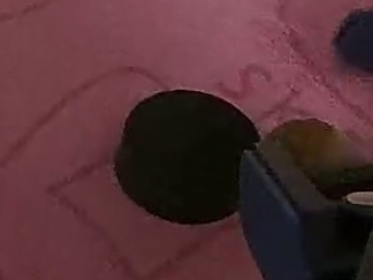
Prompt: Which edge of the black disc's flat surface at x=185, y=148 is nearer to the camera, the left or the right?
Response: Left.

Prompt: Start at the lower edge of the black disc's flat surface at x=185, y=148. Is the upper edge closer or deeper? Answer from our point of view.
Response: Deeper.

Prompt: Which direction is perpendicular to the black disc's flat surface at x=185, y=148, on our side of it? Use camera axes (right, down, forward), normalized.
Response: [0.14, -0.63, -0.77]

